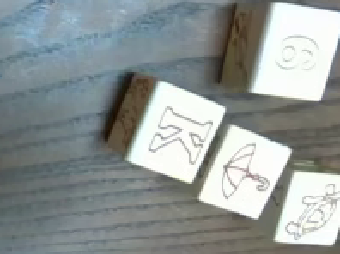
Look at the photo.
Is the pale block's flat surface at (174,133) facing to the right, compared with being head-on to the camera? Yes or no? yes
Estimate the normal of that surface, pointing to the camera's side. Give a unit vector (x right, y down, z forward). [0.36, 0.16, -0.92]
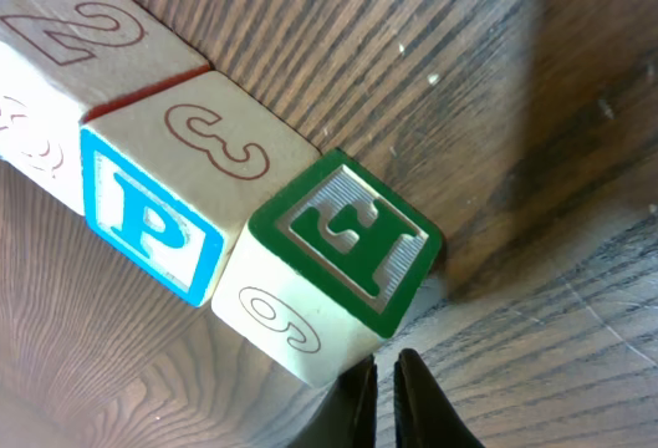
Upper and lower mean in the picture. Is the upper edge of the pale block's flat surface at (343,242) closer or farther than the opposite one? farther
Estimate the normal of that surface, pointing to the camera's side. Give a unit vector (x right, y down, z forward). [0.24, -0.39, -0.89]
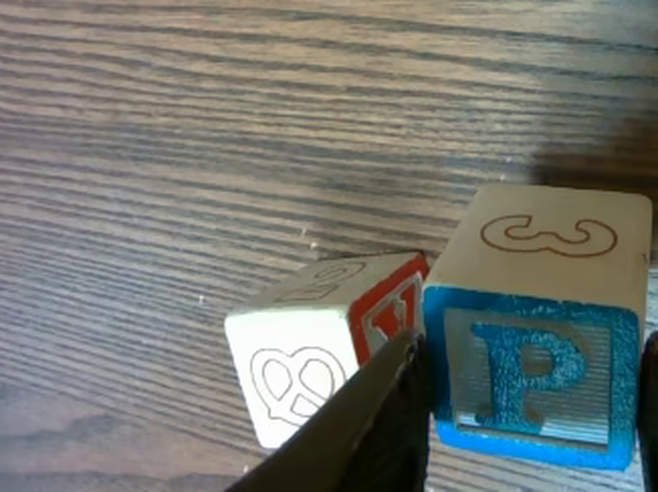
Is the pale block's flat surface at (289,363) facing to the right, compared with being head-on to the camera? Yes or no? no
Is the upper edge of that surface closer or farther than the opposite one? closer
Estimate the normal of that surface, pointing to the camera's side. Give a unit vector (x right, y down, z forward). [-0.58, 0.34, -0.74]
